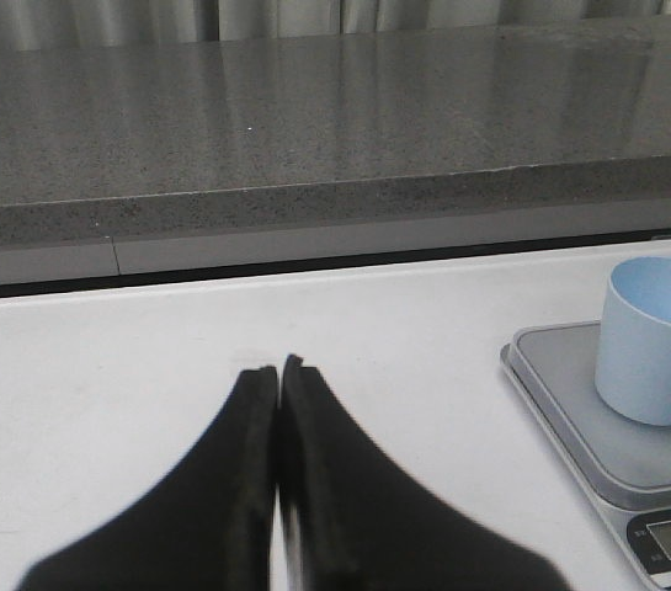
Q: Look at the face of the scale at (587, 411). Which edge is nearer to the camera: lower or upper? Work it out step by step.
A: Normal (right, down, forward): (-0.01, -0.83, -0.56)
Result: The lower edge
